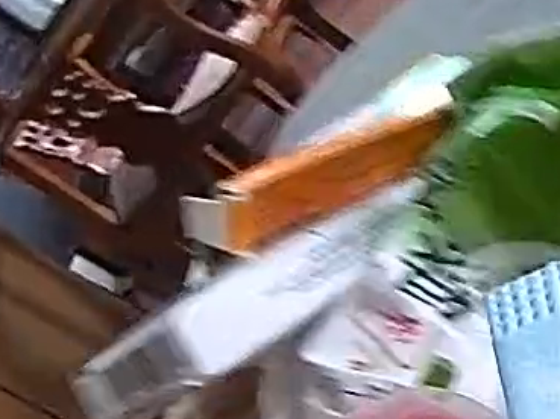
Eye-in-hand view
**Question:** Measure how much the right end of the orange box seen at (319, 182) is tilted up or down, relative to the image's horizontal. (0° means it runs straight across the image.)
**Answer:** 25 degrees up

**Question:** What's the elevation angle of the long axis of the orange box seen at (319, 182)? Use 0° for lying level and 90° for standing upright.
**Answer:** 35 degrees

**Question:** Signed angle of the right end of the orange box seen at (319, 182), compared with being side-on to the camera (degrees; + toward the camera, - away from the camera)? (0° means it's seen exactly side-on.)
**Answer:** -24

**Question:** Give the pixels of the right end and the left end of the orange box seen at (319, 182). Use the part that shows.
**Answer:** (451, 122) and (189, 245)

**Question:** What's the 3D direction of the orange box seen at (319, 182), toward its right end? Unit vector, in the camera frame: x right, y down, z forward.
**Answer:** x=0.85, y=-0.39, z=0.35

